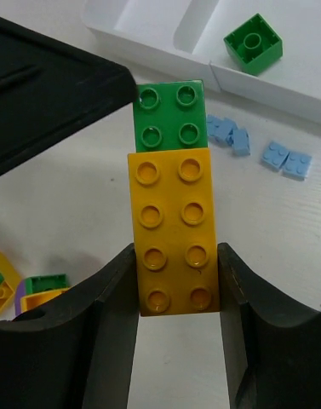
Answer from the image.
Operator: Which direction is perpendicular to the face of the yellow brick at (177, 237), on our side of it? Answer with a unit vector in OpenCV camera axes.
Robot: x=-0.08, y=-0.04, z=-1.00
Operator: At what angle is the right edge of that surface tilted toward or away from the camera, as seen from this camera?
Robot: toward by 1°
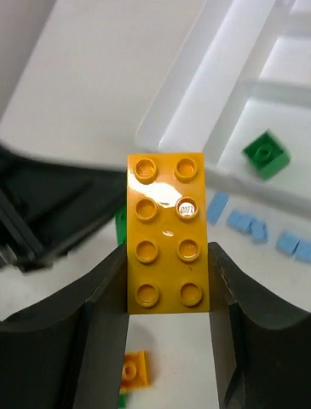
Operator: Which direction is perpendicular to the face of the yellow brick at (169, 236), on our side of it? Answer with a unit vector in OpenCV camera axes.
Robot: x=-0.07, y=-0.16, z=-0.99
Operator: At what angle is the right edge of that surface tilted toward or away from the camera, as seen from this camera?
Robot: toward by 2°
